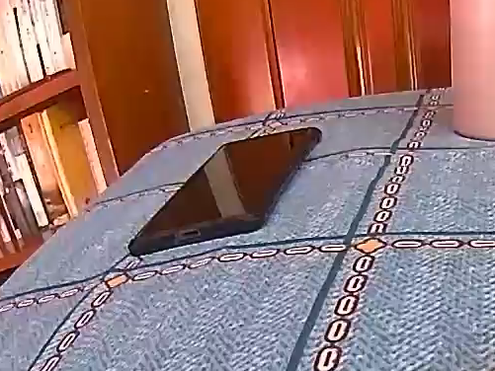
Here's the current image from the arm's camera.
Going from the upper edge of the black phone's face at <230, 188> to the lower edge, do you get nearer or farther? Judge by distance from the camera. nearer
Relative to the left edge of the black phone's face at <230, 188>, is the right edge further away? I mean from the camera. no
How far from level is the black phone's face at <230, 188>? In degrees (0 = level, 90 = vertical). 1 degree
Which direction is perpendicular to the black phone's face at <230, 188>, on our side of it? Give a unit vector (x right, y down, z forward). (-0.24, -0.92, -0.31)
